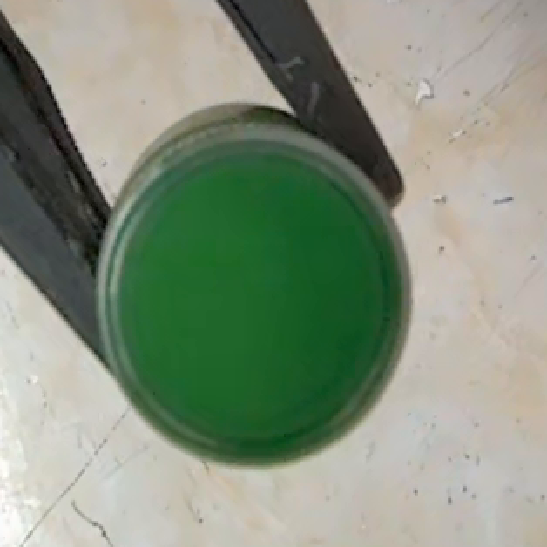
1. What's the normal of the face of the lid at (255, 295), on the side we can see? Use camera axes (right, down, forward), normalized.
[0.01, 0.15, -0.99]
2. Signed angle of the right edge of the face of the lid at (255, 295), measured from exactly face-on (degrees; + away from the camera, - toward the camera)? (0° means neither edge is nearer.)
0
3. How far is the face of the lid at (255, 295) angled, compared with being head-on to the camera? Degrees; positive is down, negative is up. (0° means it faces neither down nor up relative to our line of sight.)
9
